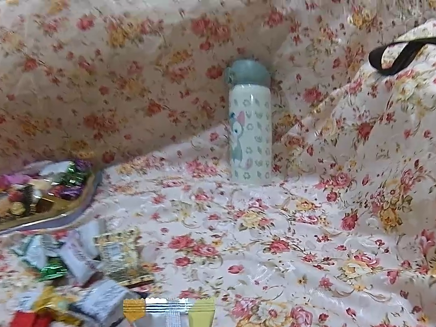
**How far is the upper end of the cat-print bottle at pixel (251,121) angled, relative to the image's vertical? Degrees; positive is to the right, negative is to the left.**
-1

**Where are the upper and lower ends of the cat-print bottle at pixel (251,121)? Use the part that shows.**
(248,59) and (251,184)

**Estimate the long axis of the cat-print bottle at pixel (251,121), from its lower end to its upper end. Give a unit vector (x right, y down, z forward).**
x=0.00, y=-1.00, z=-0.03

